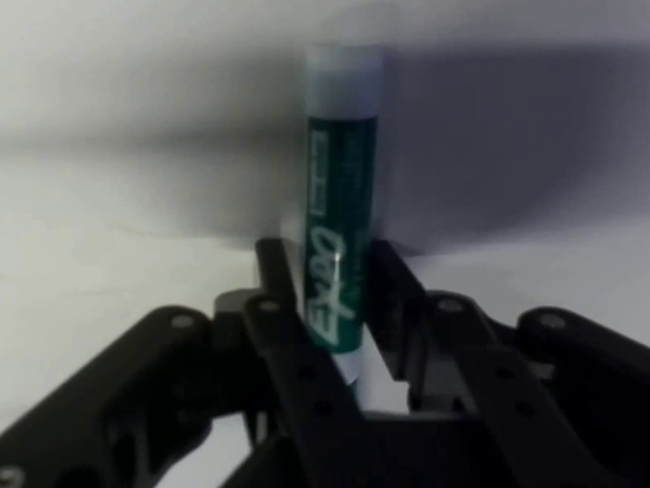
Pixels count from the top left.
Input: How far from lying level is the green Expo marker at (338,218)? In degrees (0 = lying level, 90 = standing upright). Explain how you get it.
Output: Ends: upper (346,46); lower (331,392)
Axis, lower to upper (right, down, forward): [0.04, -0.96, -0.29]
Up: [0.15, 0.43, -0.89]
Result: 9°
